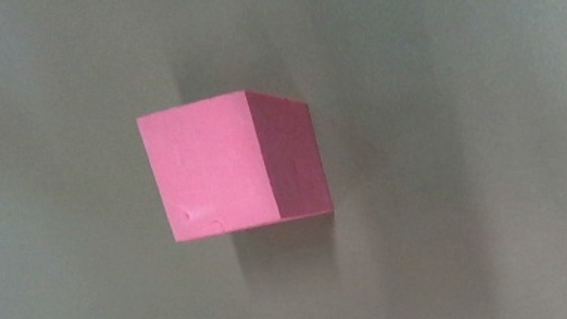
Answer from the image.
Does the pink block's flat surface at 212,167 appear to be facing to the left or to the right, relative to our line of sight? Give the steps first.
Normal (right, down, forward): [-0.47, 0.00, -0.89]
Result: To the left.

